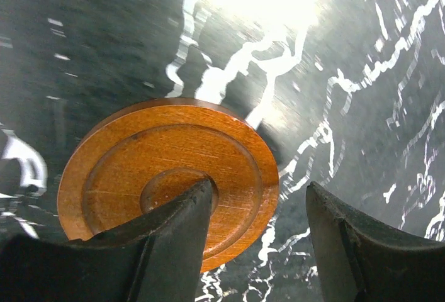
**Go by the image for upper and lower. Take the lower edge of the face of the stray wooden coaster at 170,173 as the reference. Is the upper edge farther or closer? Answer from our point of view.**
Closer

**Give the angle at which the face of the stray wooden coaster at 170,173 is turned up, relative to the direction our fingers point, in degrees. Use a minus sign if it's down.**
23

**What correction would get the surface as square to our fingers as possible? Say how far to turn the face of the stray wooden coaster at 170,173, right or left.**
Turn it left by 19°

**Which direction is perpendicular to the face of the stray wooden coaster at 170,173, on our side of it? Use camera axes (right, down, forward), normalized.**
x=0.18, y=0.43, z=-0.88

